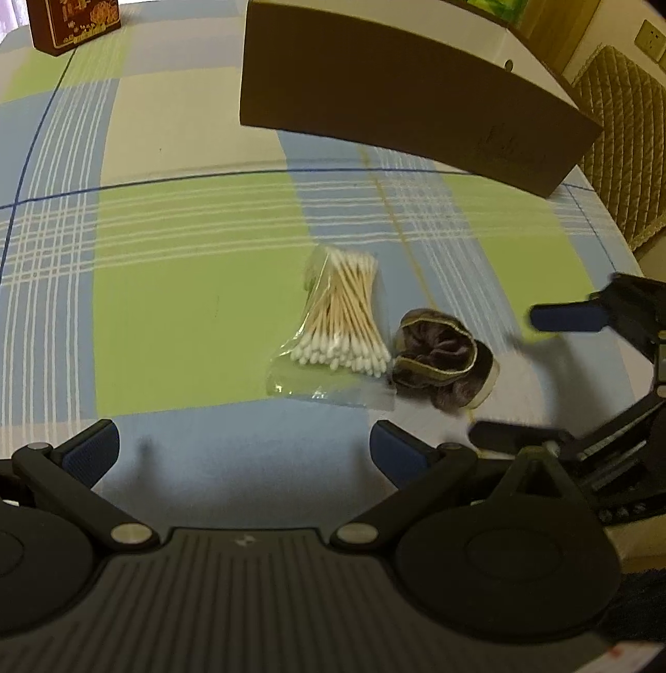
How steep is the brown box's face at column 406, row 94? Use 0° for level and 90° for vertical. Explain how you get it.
Normal (right, down, forward): x=0.00, y=0.93, z=-0.37
Up: x=0.27, y=-0.39, z=-0.88
Result: 88°
